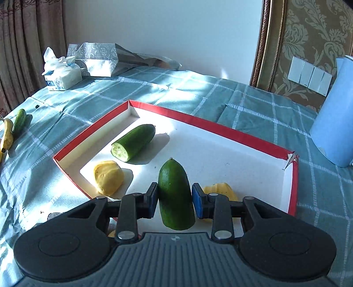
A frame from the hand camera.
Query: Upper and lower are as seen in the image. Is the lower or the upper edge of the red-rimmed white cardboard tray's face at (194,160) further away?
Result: upper
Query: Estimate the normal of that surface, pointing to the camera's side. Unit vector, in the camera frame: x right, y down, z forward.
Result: (0.00, -0.72, -0.70)
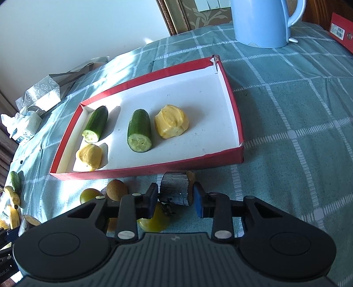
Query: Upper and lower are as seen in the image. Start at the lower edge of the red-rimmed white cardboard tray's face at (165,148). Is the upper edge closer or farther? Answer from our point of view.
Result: farther
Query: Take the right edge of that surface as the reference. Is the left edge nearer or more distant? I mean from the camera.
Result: more distant
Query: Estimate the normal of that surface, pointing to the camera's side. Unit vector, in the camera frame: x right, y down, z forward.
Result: (-0.30, -0.53, -0.79)
